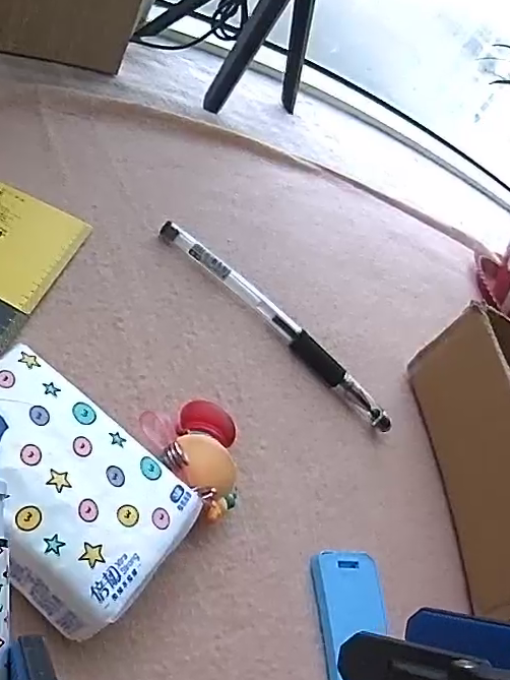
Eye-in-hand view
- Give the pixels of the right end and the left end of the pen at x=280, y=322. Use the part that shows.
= x=388, y=430 and x=163, y=225
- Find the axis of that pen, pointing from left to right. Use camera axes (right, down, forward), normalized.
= x=0.76, y=0.65, z=0.06
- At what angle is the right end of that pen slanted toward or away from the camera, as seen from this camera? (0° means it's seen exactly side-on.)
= 5 degrees away
